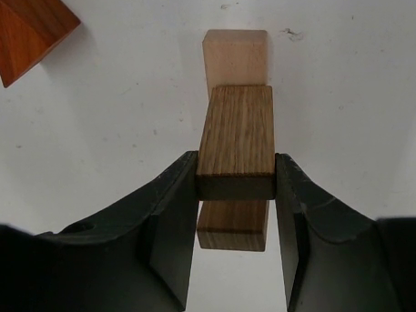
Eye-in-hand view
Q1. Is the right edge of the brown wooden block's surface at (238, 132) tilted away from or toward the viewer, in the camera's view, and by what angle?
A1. Toward by 4 deg

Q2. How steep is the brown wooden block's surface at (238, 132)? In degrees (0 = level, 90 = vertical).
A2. 88 deg

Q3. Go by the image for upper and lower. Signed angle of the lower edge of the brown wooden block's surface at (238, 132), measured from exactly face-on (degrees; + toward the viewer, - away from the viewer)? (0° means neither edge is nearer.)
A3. 50

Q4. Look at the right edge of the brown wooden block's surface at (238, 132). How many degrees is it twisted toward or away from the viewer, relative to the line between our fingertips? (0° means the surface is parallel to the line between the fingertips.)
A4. Toward by 1 deg

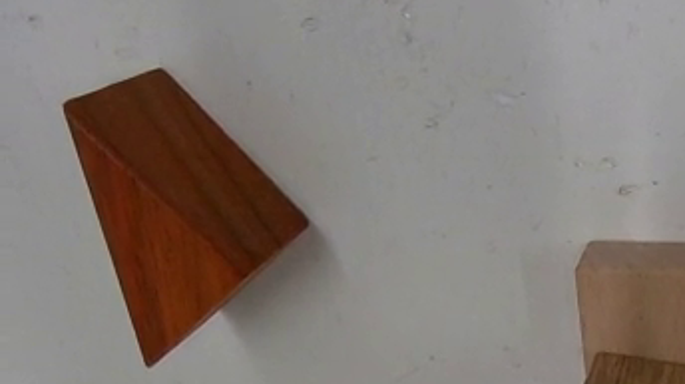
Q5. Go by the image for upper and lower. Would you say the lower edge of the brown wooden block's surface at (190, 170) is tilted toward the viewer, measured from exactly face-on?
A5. Yes

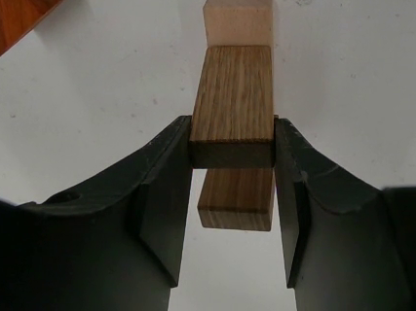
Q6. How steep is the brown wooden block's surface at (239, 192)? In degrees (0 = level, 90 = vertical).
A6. 79 deg

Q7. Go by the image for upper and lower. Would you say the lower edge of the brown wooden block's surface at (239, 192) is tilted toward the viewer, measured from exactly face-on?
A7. Yes

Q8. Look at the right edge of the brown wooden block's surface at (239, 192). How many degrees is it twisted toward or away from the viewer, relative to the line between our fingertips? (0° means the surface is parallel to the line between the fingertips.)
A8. Toward by 4 deg

